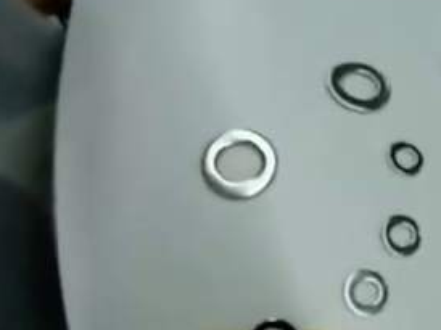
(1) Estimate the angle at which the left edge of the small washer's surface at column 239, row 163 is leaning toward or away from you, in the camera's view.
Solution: away from me by 6 degrees
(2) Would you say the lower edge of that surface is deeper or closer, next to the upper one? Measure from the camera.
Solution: closer
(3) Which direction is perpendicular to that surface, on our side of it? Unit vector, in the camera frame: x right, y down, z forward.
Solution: (-0.13, -0.48, -0.87)
